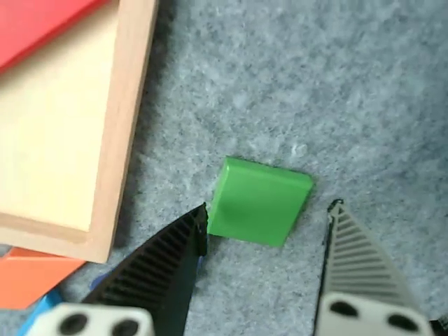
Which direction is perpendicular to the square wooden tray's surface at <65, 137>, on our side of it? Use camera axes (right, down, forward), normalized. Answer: x=-0.01, y=0.48, z=-0.87
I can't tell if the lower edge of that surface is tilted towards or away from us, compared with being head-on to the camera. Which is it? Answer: Away.
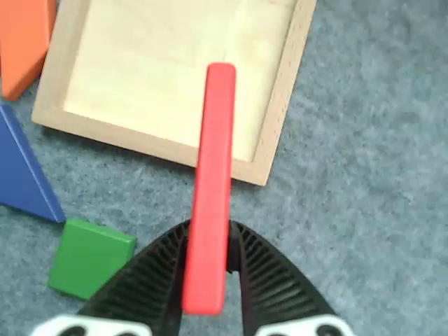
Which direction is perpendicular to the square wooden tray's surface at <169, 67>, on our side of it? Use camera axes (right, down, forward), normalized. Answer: x=-0.04, y=0.01, z=-1.00
